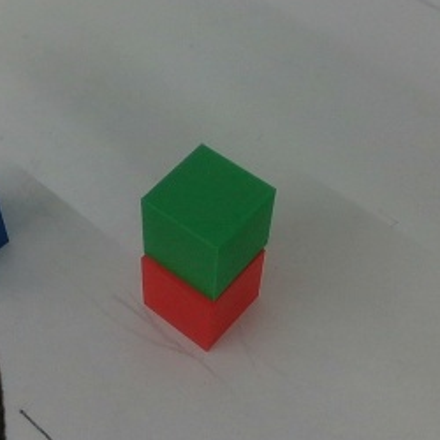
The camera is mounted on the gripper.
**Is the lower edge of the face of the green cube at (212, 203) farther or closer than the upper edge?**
closer

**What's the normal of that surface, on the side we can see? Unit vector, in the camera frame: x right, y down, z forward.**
(0.03, -0.56, -0.83)

